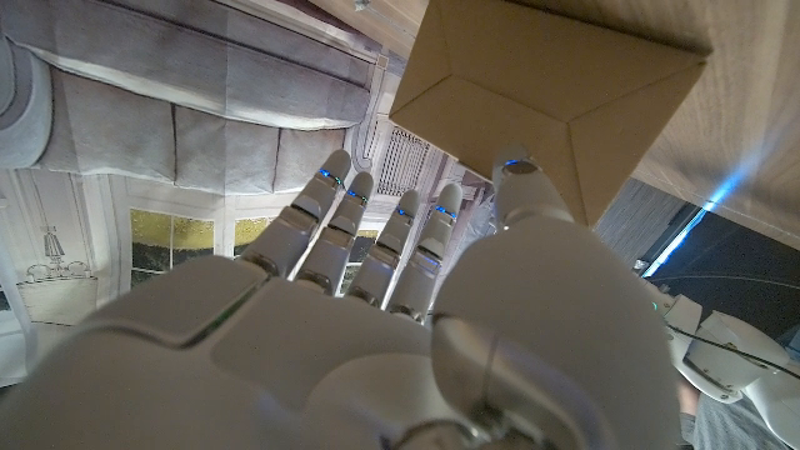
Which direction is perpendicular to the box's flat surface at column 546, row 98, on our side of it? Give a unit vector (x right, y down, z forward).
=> (-0.50, 0.12, -0.86)
